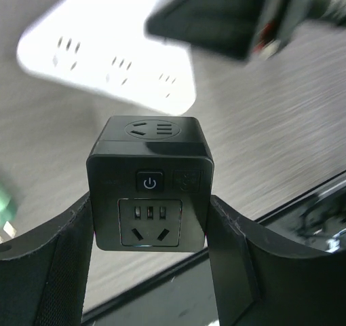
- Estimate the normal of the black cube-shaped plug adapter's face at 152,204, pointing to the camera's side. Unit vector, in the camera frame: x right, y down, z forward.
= (0.08, 0.37, -0.92)
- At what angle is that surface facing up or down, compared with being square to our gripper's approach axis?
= up by 28°
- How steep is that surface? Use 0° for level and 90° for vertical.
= 20°
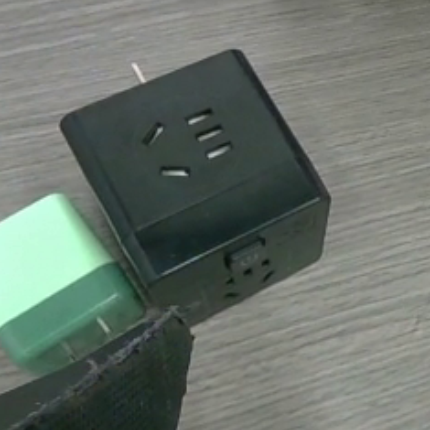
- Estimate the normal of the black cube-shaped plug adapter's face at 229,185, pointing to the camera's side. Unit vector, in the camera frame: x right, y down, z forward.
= (-0.09, -0.38, -0.92)
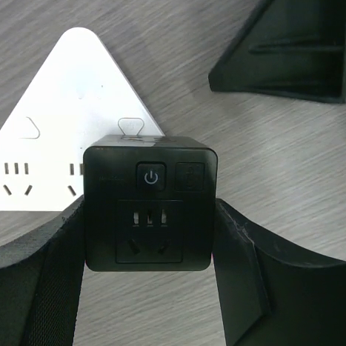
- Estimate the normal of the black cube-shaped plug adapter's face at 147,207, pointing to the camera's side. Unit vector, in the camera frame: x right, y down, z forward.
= (0.06, 0.20, -0.98)
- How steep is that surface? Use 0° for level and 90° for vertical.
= 11°
